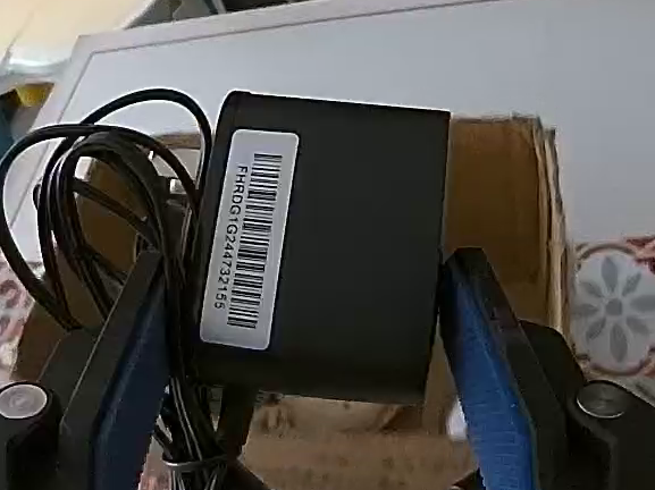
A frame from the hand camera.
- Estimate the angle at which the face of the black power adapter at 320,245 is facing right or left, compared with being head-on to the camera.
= 3° left
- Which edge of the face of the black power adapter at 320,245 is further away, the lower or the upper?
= the upper edge
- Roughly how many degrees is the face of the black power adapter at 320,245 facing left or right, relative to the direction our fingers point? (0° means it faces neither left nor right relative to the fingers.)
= 4° left
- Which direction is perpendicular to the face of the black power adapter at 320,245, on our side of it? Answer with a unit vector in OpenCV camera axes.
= [-0.04, -0.16, -0.99]
